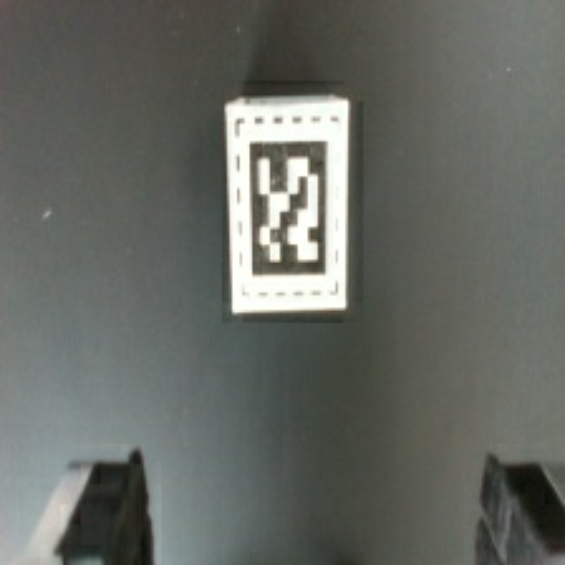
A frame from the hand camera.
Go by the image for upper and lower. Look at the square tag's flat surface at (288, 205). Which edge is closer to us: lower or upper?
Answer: the upper edge
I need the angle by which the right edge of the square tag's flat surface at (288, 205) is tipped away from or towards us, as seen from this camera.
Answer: 0 degrees
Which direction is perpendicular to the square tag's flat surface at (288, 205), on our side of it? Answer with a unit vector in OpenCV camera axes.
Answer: x=-0.02, y=0.27, z=-0.96
